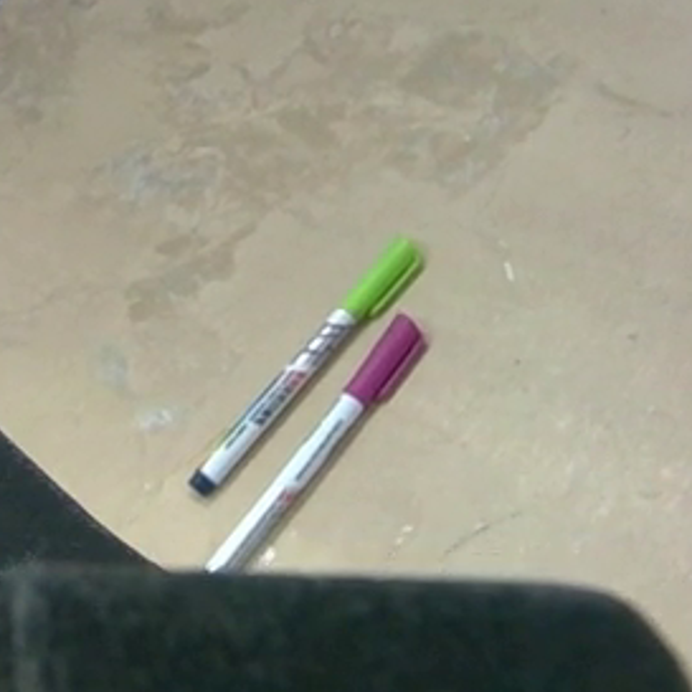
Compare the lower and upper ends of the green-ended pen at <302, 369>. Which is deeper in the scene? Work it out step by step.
Ends: upper <414, 244>; lower <194, 489>
Axis, lower to upper (right, down, forward): x=0.63, y=-0.75, z=0.22
Result: upper
